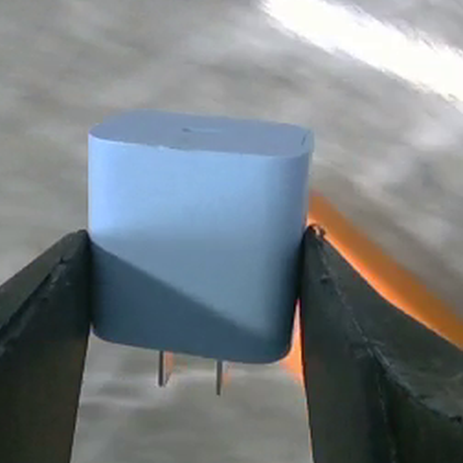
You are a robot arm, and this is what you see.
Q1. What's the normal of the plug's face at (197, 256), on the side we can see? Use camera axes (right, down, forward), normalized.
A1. [-0.16, 0.32, -0.93]

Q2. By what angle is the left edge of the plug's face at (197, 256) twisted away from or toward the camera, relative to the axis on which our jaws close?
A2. Away by 10°

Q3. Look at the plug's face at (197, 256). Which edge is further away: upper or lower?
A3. Lower

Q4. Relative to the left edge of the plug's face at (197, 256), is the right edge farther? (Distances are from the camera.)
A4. Nope

